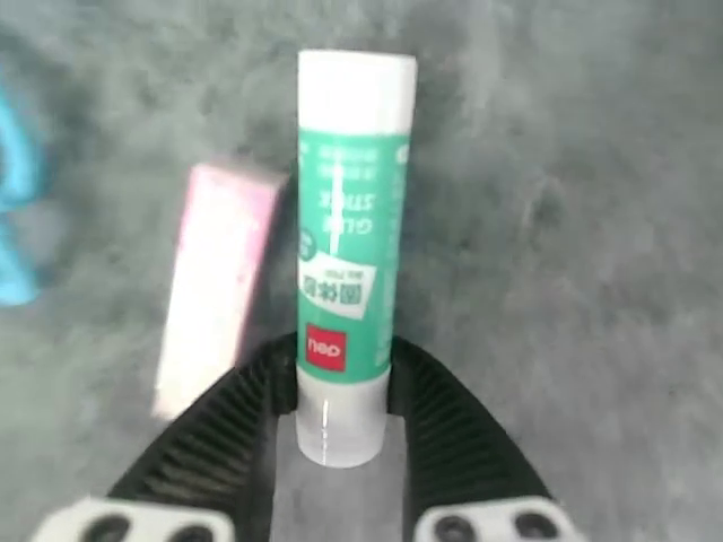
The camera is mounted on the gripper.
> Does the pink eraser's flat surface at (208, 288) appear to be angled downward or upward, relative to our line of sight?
downward
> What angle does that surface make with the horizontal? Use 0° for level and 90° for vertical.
3 degrees
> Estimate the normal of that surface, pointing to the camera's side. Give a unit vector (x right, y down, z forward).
x=-0.06, y=0.37, z=-0.93
